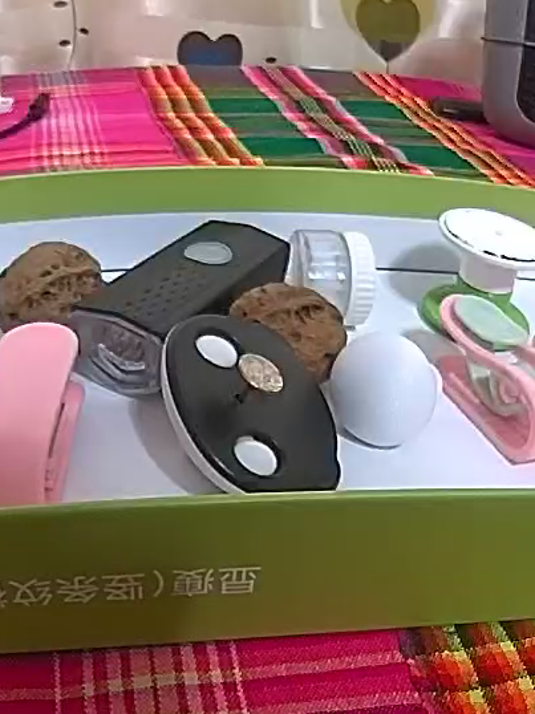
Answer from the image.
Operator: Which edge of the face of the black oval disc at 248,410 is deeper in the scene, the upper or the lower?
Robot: Upper.
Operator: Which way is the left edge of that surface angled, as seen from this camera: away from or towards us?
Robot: Towards.
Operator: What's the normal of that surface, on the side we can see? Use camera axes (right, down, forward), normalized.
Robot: (0.51, -0.56, -0.65)
